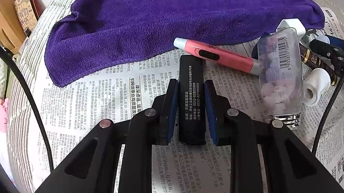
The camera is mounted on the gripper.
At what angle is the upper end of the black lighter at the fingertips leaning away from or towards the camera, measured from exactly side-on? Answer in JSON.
{"direction": "away", "degrees": 16}
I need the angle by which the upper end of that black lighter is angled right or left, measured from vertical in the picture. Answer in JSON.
{"direction": "left", "degrees": 1}
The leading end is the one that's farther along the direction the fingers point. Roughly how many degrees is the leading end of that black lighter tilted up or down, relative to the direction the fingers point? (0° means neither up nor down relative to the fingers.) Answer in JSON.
{"direction": "up", "degrees": 40}
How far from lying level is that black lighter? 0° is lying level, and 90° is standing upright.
1 degree
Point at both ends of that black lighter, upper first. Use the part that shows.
(190, 54) and (191, 145)
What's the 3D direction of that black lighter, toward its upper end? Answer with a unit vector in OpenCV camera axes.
x=0.04, y=-0.96, z=0.27
